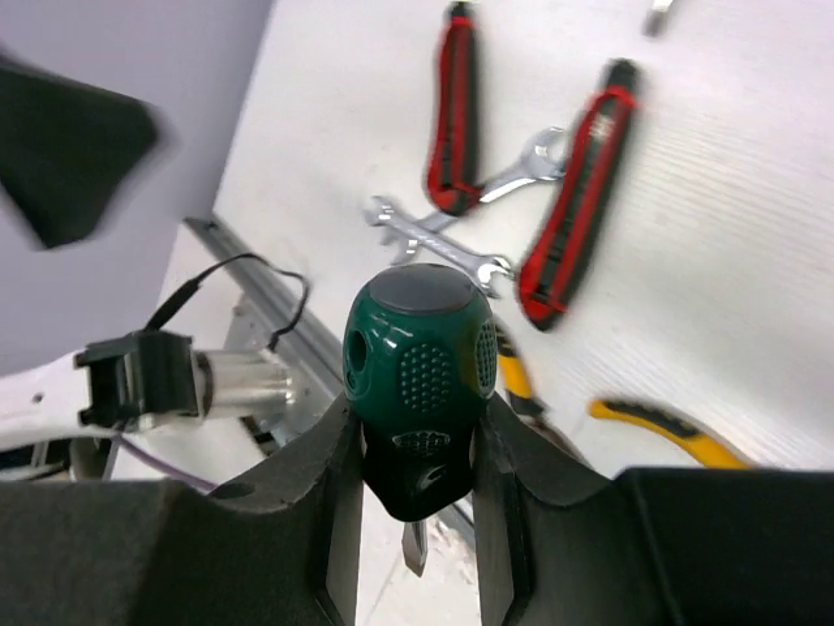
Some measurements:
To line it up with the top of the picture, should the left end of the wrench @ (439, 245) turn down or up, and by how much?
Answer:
turn it 29 degrees down
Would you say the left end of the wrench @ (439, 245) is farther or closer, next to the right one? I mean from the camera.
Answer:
farther
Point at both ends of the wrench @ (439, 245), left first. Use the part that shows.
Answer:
(367, 205) and (510, 284)
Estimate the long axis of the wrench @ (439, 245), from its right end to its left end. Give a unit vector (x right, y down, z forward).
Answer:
[-0.65, -0.46, 0.60]
